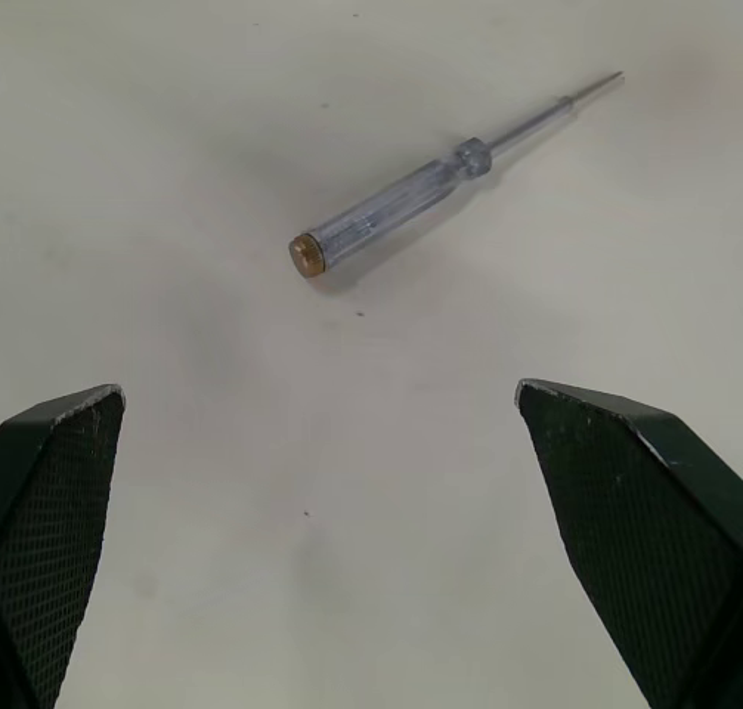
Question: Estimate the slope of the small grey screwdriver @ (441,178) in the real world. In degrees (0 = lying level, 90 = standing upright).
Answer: 4°

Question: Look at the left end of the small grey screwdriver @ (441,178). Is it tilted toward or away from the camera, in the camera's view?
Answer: toward

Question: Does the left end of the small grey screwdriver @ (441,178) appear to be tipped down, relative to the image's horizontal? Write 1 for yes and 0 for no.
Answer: 1

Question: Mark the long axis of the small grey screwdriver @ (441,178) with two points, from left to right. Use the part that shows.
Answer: (295,264) and (621,72)

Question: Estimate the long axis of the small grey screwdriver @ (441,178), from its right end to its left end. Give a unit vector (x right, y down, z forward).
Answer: x=-0.77, y=0.52, z=-0.37

